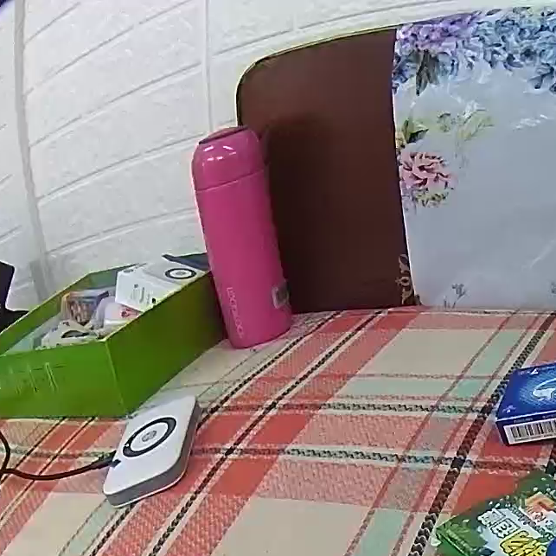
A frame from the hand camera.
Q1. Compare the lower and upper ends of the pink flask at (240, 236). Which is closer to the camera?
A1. Upper.

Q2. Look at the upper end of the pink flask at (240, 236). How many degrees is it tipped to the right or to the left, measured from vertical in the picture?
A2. Left by 11 degrees.

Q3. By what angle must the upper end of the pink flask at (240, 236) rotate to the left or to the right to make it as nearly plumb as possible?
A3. Turn it right by 1 degree.

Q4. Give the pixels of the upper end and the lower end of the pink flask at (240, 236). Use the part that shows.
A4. (222, 129) and (265, 343)

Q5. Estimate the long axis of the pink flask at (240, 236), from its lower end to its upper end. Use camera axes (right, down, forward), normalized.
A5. x=-0.26, y=-0.93, z=-0.27

